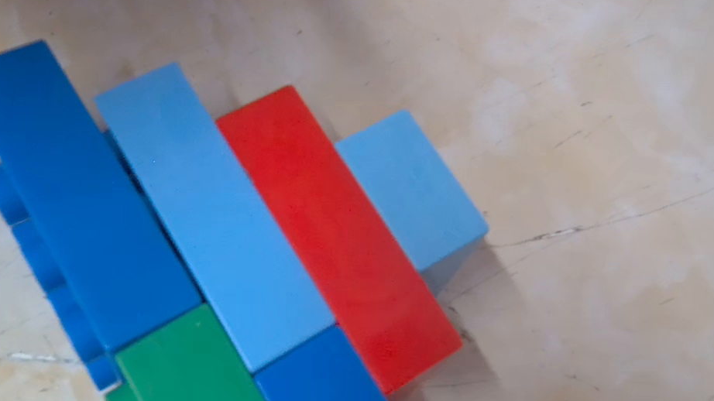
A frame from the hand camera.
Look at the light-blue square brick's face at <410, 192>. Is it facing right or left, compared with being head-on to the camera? Right.
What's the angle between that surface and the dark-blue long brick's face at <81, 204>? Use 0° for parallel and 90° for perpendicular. 2 degrees.
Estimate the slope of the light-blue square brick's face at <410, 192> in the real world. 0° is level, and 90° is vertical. 3 degrees.
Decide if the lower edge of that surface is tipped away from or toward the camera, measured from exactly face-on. Toward.
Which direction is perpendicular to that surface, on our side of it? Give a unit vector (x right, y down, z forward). x=0.22, y=-0.52, z=-0.82
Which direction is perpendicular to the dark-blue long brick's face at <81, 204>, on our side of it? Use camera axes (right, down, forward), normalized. x=0.22, y=-0.55, z=-0.80
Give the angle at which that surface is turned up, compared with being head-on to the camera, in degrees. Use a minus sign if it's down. 34
